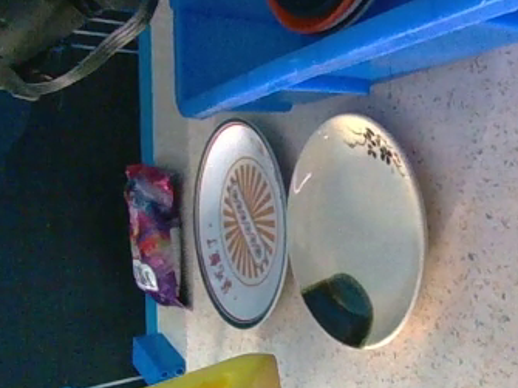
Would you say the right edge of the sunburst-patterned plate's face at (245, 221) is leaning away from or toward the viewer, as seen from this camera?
Toward.
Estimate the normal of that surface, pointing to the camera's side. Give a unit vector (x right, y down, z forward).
(-0.88, 0.04, -0.47)
